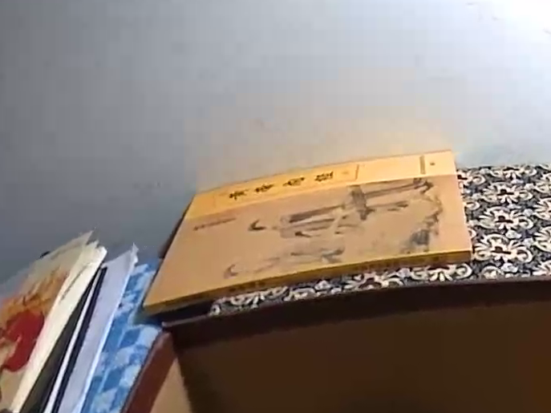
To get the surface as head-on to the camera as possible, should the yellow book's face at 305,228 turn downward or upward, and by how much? Turn it 59 degrees down.
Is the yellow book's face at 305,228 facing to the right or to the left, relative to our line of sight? Left.
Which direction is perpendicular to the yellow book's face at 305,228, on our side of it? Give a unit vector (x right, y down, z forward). x=-0.27, y=-0.85, z=-0.45
